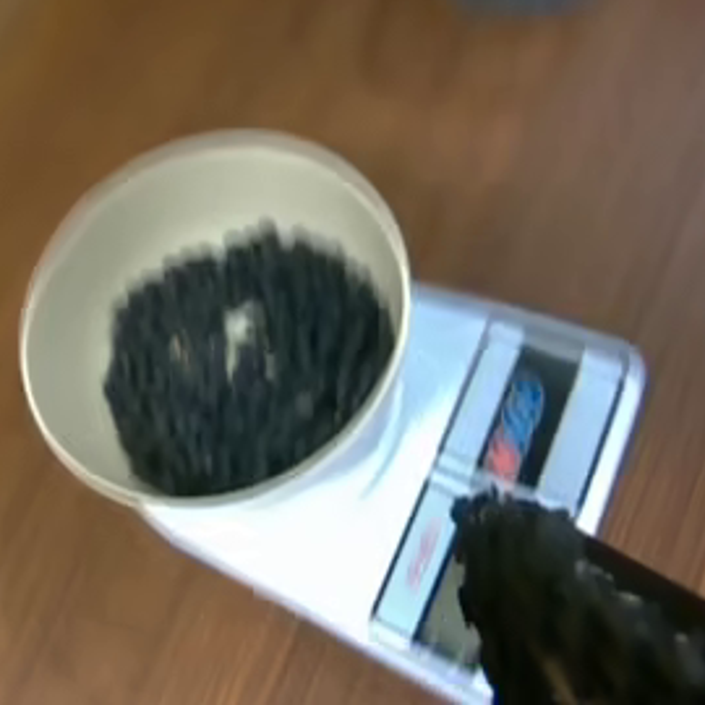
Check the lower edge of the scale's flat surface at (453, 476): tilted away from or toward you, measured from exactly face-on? toward
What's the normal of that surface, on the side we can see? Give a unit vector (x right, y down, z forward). (-0.10, -0.35, -0.93)
